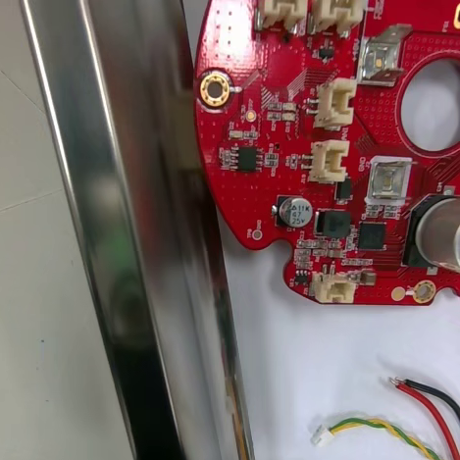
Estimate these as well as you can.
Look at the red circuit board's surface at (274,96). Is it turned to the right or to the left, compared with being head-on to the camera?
right

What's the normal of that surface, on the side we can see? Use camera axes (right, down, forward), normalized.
[0.12, 0.10, -0.99]

